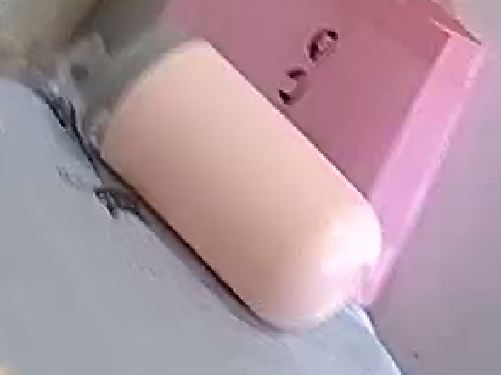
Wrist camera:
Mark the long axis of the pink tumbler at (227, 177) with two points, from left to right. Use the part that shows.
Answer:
(94, 53) and (355, 306)
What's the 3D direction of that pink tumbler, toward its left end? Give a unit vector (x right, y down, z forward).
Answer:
x=-0.70, y=-0.68, z=0.22
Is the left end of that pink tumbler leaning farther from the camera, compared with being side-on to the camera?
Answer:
yes
